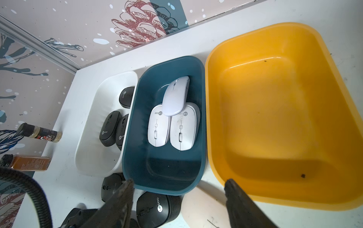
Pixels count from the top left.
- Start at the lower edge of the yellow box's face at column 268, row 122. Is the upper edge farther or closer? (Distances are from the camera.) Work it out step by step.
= Normal (right, down, forward): (-0.39, -0.35, -0.85)
Result: Farther
